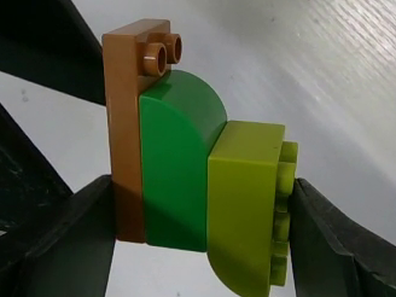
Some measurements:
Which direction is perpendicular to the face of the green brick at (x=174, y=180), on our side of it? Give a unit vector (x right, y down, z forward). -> [-0.25, 0.37, -0.89]
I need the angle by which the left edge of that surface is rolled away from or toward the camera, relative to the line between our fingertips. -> 12° away
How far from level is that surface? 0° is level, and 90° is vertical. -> 18°
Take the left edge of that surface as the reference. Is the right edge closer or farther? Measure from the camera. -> closer
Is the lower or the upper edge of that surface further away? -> lower
